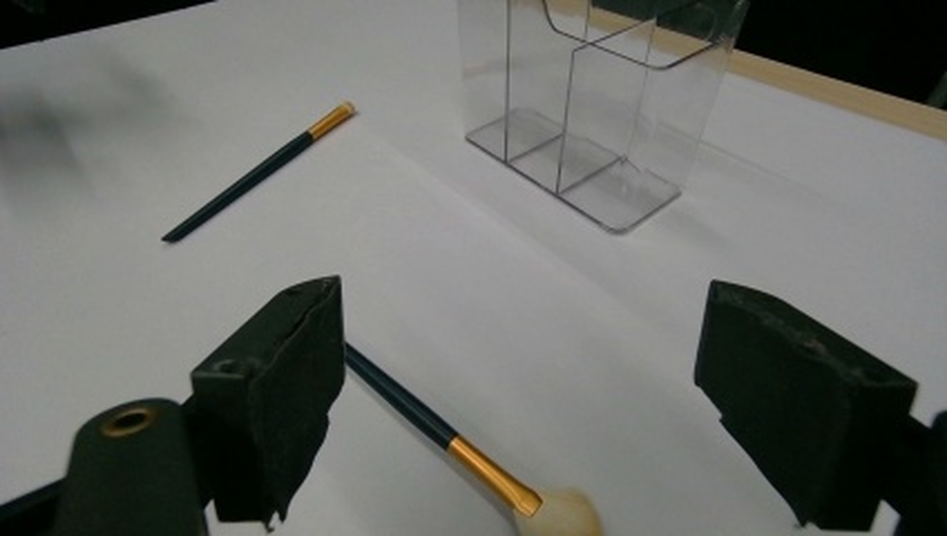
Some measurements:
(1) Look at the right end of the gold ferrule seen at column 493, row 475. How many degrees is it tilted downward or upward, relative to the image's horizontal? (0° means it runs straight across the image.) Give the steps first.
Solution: Ends: right column 537, row 511; left column 451, row 441
Result: down by 39°
